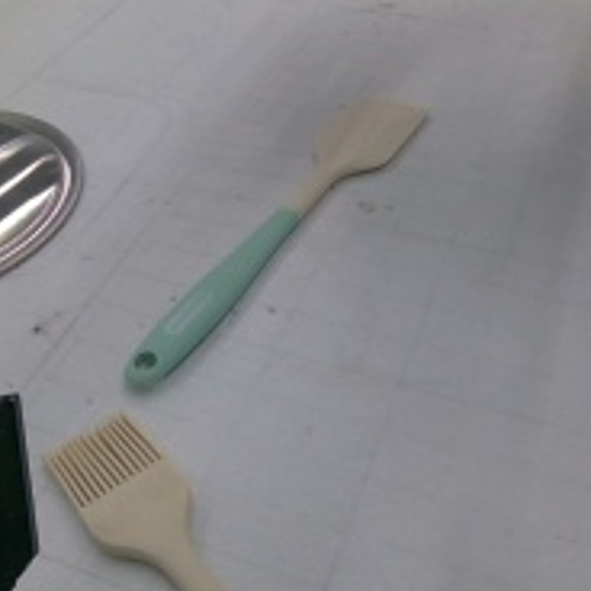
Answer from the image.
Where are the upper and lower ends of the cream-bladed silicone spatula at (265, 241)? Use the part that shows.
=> (406, 90) and (131, 385)
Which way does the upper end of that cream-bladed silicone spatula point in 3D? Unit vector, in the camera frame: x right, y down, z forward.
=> x=0.50, y=-0.60, z=0.63
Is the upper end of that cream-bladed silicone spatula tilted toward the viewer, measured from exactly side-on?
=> nope
